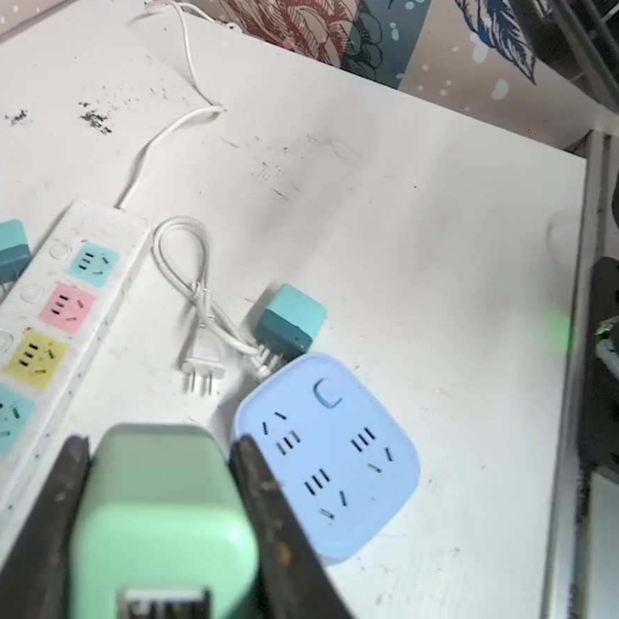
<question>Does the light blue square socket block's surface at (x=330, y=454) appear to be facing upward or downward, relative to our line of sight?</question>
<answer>Up.</answer>
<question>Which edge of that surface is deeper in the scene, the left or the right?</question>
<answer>Right.</answer>
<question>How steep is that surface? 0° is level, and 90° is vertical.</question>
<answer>1 deg.</answer>
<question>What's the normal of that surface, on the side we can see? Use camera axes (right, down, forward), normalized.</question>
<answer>[0.25, -0.54, -0.80]</answer>
